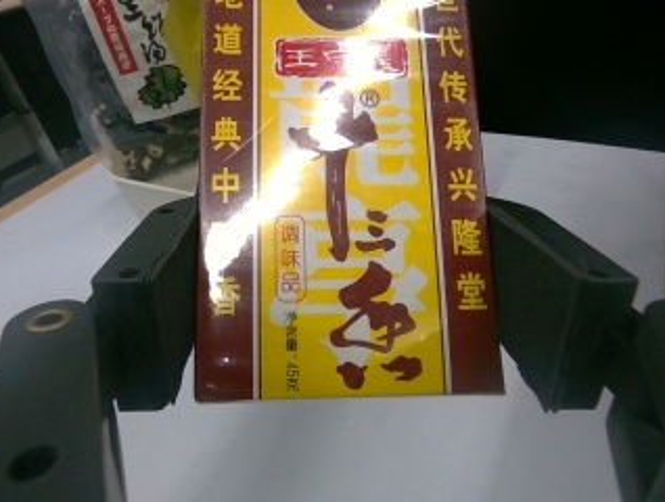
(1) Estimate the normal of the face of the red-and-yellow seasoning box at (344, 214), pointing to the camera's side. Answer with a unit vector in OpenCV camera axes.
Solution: x=0.07, y=-0.21, z=-0.98
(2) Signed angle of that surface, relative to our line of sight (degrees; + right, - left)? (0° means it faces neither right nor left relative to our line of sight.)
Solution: 5
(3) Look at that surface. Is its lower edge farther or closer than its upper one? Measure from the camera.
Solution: Closer
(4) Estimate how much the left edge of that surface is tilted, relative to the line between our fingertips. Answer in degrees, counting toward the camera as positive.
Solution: 1
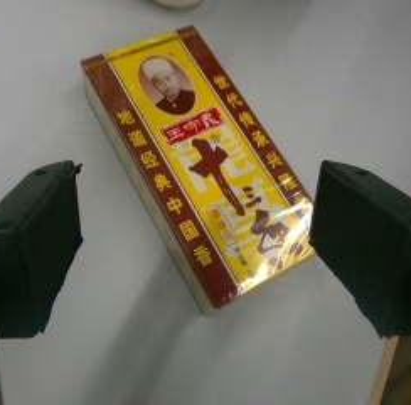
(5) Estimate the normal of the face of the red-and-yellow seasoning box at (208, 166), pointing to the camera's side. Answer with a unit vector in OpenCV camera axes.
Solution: x=0.21, y=-0.36, z=-0.91
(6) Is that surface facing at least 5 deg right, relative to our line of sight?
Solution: Yes
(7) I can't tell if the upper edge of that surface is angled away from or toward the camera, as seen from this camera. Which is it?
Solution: Away from the camera
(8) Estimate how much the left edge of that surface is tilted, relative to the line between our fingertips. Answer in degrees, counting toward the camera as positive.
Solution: 7
